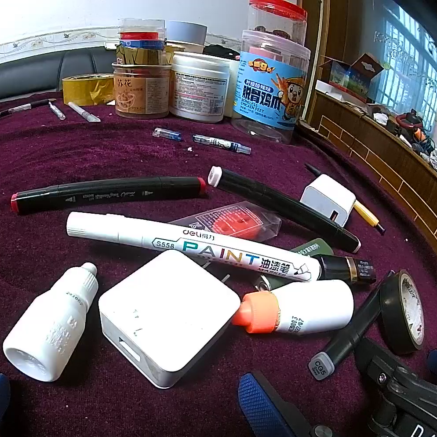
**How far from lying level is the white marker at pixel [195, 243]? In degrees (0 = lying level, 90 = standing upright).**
0 degrees

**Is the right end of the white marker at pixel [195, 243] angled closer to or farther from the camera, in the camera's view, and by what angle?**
6 degrees farther

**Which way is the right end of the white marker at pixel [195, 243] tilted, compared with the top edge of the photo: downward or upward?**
down

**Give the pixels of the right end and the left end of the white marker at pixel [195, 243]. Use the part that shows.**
[320, 275] and [67, 222]

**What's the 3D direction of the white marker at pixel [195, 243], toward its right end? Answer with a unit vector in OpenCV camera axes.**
(0.97, 0.20, 0.14)

